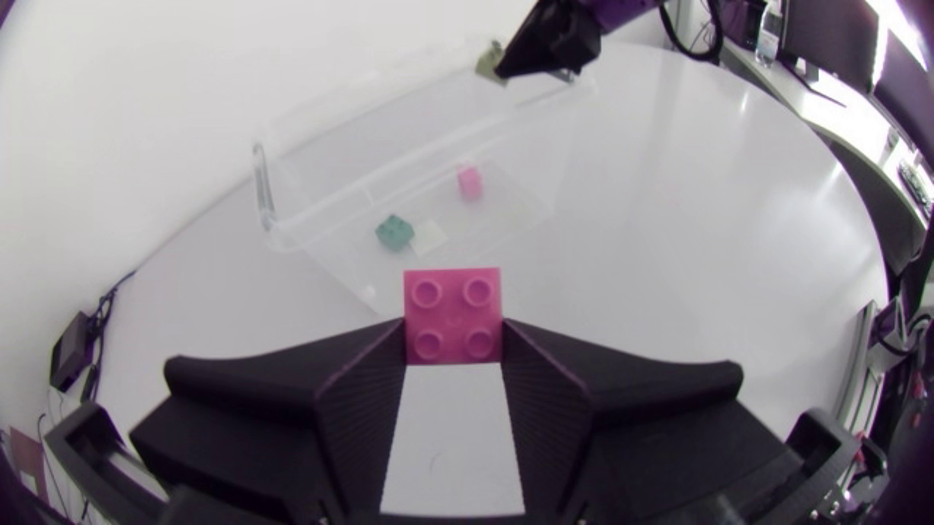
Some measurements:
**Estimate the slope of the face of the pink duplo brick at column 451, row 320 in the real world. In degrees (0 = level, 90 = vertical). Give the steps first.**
Normal (right, down, forward): [0.04, -0.11, -0.99]
Up: [-0.12, -0.55, -0.83]
Result: 28°

